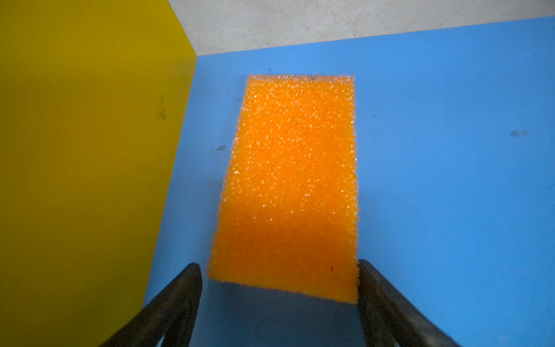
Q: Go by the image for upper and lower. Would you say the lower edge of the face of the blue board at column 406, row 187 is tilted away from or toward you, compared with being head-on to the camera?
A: toward
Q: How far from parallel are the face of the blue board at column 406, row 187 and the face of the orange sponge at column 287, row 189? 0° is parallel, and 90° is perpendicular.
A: 3 degrees
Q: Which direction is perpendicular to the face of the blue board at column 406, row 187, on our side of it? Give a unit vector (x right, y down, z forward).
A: x=-0.11, y=-0.36, z=-0.93
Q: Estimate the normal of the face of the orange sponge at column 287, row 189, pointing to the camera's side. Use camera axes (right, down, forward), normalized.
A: x=-0.09, y=-0.32, z=-0.94
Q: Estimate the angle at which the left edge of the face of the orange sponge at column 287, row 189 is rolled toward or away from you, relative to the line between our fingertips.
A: 6 degrees away
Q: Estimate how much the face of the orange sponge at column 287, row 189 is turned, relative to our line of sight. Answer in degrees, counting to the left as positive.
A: 2
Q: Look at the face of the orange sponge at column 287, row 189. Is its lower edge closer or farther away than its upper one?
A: closer
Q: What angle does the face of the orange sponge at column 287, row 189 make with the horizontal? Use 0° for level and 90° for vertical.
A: 3 degrees
